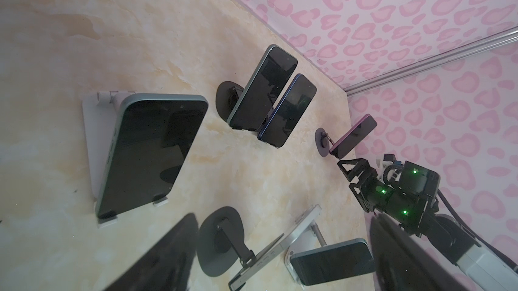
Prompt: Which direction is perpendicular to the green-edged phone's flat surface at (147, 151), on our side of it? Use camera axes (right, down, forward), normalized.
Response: [0.59, 0.71, -0.38]

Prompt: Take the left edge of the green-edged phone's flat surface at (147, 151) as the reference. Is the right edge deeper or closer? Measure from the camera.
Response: Deeper.

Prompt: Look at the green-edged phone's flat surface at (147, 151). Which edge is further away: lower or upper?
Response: Lower.

